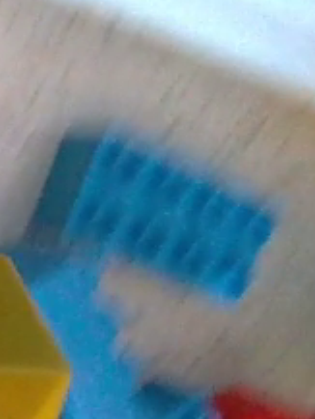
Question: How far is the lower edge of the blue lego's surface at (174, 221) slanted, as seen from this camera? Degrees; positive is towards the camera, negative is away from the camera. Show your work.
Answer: Normal (right, down, forward): (0.61, 0.08, -0.79)
Result: -7

